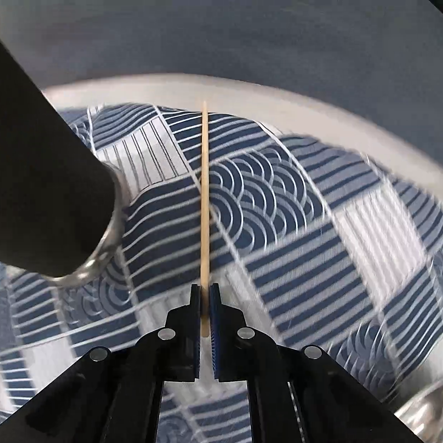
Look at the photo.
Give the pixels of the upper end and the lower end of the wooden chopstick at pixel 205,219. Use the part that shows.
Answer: 204,101 and 204,337
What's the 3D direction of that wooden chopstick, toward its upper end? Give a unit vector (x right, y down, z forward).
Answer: [-0.03, -0.93, 0.37]
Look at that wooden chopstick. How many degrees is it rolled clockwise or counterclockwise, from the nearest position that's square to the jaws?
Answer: 0°
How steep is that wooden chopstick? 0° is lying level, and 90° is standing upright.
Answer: 0°
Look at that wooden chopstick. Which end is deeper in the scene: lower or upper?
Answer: upper
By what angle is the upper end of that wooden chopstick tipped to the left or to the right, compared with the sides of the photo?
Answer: 0°
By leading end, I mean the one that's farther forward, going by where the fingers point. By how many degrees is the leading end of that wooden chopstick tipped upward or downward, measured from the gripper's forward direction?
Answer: up by 57°
